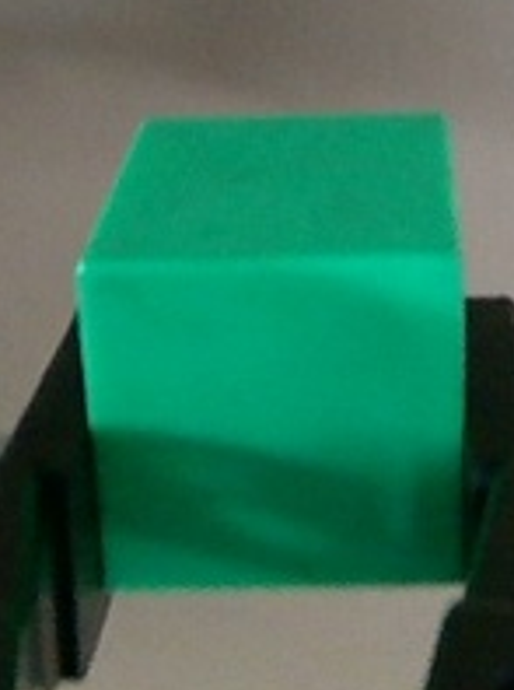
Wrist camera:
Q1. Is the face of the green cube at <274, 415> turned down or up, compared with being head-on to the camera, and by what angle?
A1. 27 degrees down

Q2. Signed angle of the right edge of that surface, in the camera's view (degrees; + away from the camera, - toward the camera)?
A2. -7

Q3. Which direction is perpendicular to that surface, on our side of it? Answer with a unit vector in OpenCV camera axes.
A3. [-0.12, 0.41, -0.91]

